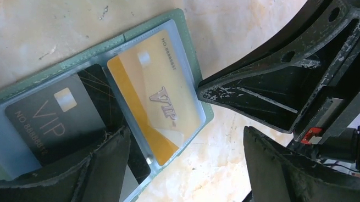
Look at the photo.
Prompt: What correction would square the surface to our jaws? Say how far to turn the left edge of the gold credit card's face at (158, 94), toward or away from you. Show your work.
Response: Normal (right, down, forward): x=0.70, y=0.08, z=-0.71
Line between the fingertips: x=1.00, y=0.00, z=-0.02
Result: turn it away from me by 46°

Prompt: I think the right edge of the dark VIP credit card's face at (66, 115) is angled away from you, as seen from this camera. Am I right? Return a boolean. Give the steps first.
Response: Normal (right, down, forward): x=0.71, y=0.02, z=-0.70
Result: true

